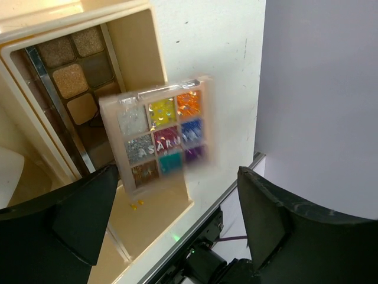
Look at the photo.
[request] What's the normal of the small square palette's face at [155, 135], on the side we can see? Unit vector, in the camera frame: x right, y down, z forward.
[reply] [0.47, 0.34, -0.82]
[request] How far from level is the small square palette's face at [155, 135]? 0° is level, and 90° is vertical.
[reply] 25°
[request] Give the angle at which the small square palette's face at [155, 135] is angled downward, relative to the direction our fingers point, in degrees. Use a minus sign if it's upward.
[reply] -28
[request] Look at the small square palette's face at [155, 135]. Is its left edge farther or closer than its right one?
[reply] closer
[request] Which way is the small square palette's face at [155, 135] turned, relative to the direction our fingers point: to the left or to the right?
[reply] right
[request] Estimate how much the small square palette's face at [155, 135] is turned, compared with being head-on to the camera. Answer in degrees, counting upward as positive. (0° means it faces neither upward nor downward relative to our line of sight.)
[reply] -19
